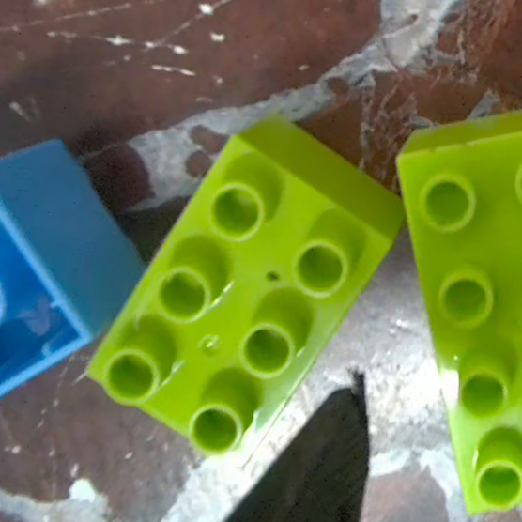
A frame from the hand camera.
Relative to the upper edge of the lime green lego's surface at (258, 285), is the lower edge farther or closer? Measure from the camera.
farther
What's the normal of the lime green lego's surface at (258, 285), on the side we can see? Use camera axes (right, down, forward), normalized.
x=-0.34, y=0.37, z=-0.87
